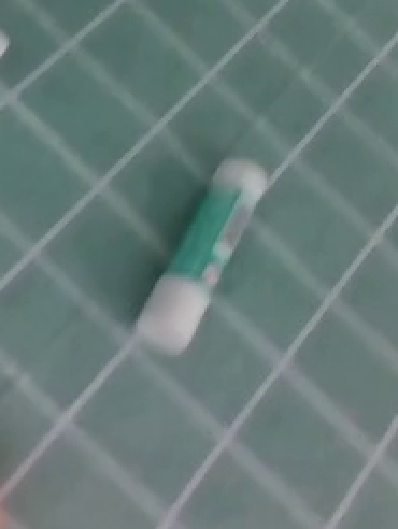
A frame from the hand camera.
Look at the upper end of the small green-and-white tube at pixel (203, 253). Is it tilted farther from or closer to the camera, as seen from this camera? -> farther
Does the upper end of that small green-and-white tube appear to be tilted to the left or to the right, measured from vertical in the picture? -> right
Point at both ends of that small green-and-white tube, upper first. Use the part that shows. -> (251, 161) and (155, 347)
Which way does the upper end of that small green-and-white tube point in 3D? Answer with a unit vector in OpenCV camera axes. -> (0.38, -0.73, 0.57)
